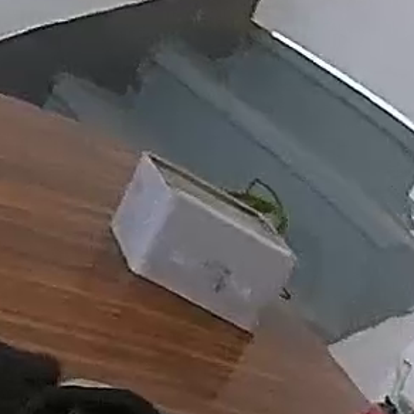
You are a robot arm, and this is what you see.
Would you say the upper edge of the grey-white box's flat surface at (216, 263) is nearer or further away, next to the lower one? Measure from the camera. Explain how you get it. Normal (right, down, forward): (0.30, 0.31, -0.90)
Result: Nearer.
